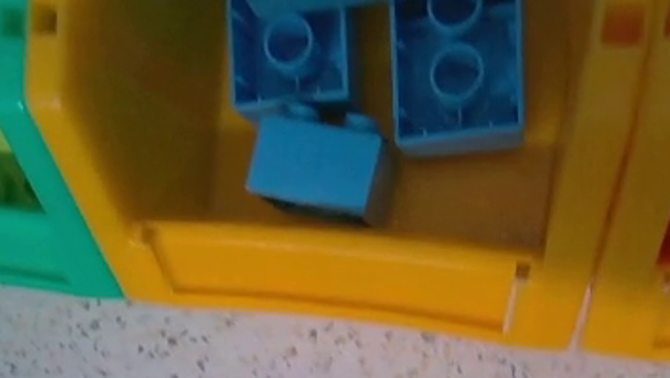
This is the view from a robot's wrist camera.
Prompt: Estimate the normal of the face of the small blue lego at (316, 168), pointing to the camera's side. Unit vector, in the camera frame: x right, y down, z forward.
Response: (-0.17, -0.21, -0.96)

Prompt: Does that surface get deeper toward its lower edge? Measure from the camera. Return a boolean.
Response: False

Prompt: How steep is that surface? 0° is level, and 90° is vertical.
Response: 5°

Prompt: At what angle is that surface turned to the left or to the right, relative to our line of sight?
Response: To the left by 12°

